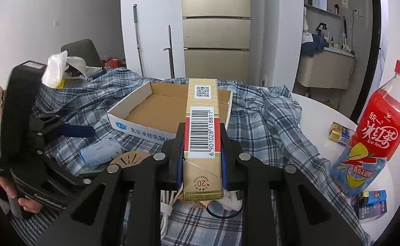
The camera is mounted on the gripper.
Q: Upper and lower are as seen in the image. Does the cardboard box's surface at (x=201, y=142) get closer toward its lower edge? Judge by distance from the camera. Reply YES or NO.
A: YES
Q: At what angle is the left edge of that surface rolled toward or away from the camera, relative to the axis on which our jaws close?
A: 1 degree toward the camera.
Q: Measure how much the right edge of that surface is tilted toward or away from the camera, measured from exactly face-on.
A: 2 degrees away from the camera.
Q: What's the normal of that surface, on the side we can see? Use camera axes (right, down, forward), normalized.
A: x=0.03, y=-0.42, z=-0.91
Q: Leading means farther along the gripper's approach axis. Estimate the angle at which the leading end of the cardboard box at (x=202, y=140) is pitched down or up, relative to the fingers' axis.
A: 37 degrees up.
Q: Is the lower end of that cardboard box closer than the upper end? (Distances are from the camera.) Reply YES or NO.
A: YES
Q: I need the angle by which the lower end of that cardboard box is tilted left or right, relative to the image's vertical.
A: 0 degrees.
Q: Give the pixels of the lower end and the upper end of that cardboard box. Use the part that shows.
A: (x=201, y=201) and (x=202, y=78)
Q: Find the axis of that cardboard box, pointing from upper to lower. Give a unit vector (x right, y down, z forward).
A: x=-0.01, y=0.91, z=-0.42
